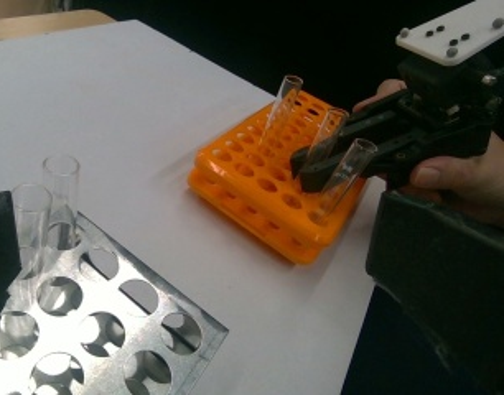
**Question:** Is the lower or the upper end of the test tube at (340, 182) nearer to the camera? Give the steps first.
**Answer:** Ends: upper (368, 141); lower (314, 221)
Axis, lower to upper (right, down, forward): [0.32, -0.72, -0.62]
Result: Upper.

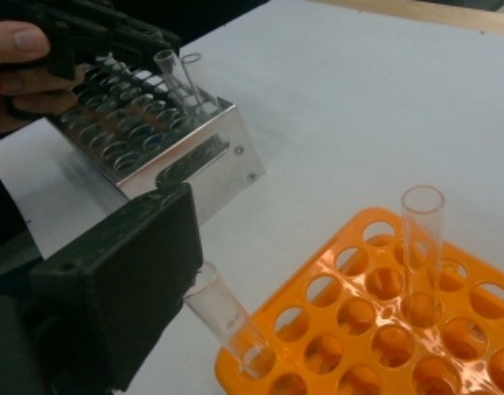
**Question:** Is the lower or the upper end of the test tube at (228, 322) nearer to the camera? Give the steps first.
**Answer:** Ends: upper (189, 272); lower (267, 372)
Axis, lower to upper (right, down, forward): [-0.31, -0.71, -0.64]
Result: Upper.

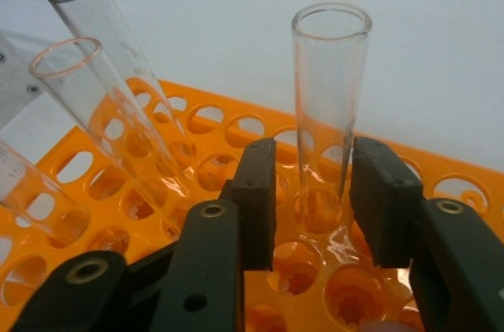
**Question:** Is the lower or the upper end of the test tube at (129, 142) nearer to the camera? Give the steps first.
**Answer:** Ends: upper (53, 45); lower (190, 221)
Axis, lower to upper (right, down, forward): [-0.16, -0.57, -0.80]
Result: Upper.

